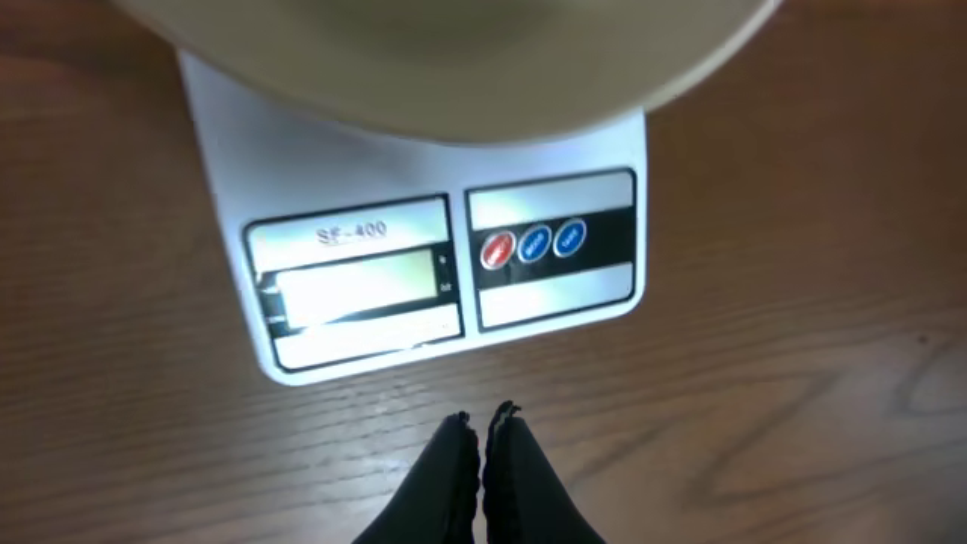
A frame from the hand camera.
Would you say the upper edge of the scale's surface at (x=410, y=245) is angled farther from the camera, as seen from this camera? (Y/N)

N

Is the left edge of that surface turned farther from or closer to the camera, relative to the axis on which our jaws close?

Closer

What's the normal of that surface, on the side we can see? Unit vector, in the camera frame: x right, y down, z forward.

x=0.27, y=0.26, z=-0.93

